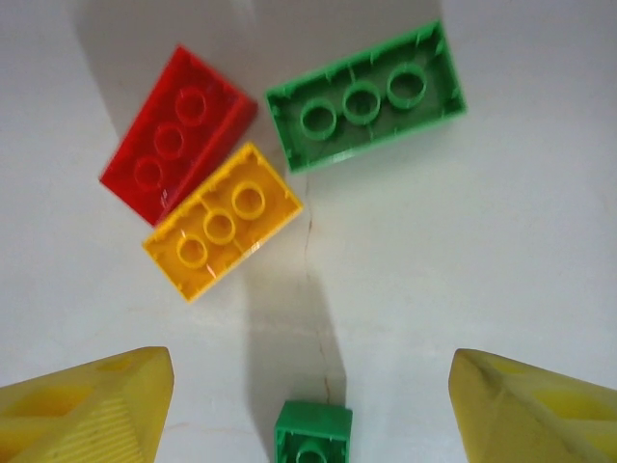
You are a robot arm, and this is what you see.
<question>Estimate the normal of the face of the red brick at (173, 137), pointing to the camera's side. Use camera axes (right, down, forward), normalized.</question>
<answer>(-0.20, 0.14, -0.97)</answer>
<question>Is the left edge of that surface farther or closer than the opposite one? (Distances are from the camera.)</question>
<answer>Farther.</answer>
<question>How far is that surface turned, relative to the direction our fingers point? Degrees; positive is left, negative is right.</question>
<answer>12</answer>
